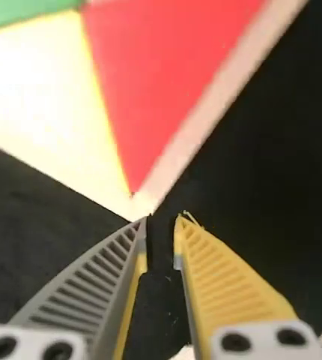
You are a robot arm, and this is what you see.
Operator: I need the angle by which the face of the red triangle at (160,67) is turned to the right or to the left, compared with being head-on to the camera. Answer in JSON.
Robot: {"direction": "left", "degrees": 3}
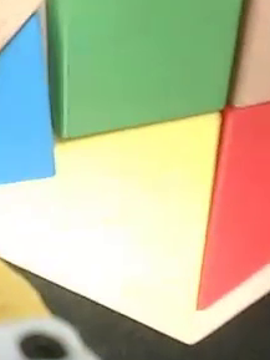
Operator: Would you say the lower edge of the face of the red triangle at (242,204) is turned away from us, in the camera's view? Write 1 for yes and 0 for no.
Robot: 1
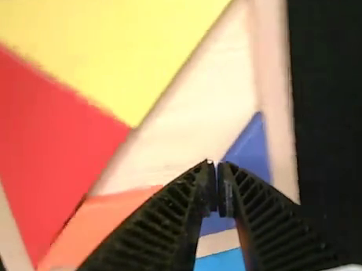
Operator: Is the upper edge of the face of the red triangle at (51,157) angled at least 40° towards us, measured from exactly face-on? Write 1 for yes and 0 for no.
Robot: 0
